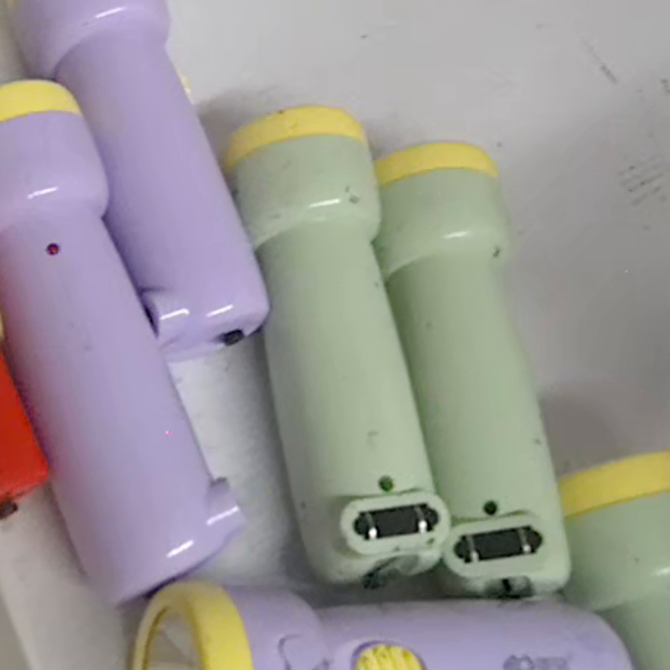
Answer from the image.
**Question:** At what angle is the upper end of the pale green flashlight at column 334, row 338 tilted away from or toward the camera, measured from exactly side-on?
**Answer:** 19 degrees away from the camera

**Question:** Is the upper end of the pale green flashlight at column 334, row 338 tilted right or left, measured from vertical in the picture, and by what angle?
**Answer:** 10 degrees left

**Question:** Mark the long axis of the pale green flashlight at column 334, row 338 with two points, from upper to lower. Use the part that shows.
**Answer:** column 292, row 107 and column 378, row 584

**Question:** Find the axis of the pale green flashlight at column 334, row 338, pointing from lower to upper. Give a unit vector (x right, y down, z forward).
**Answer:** x=-0.17, y=-0.93, z=0.32

